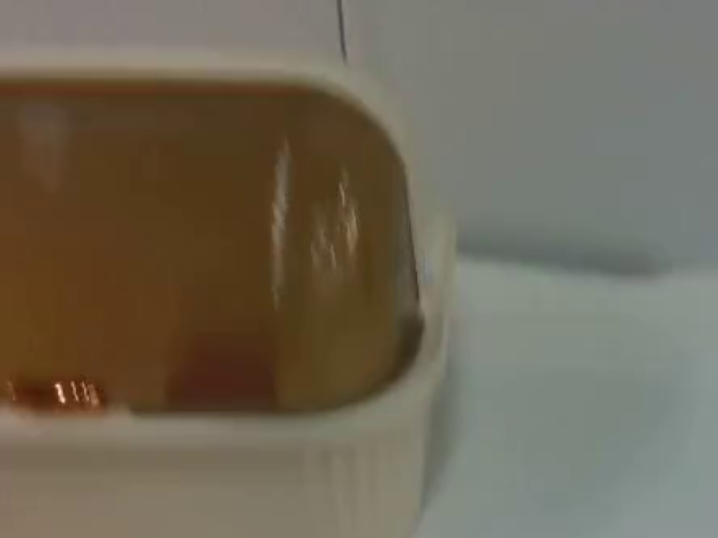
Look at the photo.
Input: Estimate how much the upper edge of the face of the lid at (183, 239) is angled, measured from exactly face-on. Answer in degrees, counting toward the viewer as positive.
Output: -11
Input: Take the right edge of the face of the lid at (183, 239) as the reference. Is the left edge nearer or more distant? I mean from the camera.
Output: More distant
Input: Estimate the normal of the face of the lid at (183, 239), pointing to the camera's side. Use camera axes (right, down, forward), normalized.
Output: (-0.10, -0.16, -0.98)
